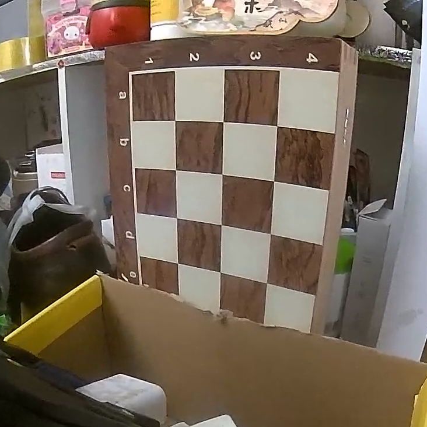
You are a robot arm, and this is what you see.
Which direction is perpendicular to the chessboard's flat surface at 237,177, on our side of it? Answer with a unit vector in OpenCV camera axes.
x=-0.47, y=0.24, z=-0.85

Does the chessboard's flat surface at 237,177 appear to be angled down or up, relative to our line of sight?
Down.

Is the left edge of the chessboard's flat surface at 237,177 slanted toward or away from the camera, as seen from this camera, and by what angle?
Away by 26°.

